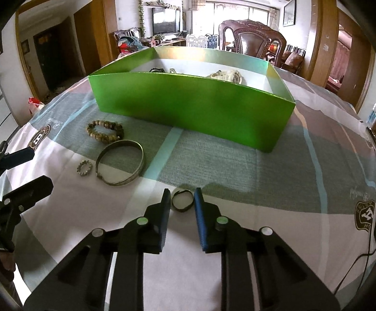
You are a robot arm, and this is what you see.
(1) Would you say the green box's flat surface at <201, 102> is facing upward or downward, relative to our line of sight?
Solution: down
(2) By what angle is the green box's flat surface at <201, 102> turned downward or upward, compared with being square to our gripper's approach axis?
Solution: 38 degrees down
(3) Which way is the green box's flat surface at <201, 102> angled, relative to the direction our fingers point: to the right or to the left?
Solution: left
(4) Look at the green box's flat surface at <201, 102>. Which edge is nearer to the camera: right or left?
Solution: right
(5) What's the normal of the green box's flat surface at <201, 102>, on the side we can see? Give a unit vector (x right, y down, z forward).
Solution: x=-0.34, y=0.74, z=-0.57
